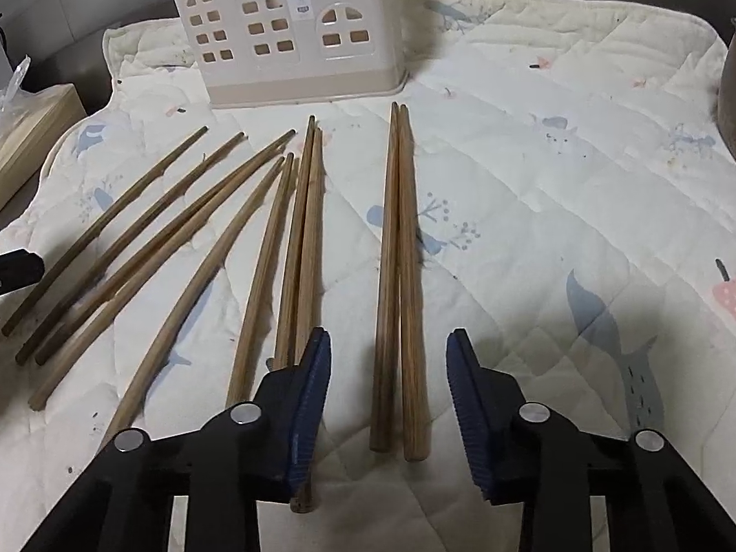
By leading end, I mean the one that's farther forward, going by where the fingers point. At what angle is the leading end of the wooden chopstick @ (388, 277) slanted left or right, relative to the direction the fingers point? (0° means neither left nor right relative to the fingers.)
Right by 2°
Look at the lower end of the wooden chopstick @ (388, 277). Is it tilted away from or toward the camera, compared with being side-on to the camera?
Toward the camera
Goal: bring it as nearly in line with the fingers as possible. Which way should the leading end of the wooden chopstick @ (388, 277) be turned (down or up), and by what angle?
Turn it down by 33°
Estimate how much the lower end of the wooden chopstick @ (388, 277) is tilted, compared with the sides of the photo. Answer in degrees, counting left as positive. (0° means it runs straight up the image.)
2
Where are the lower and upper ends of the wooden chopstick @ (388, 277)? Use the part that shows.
(381, 452) and (394, 103)
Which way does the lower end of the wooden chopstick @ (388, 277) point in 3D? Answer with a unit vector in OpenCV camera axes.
[-0.06, 0.80, -0.60]
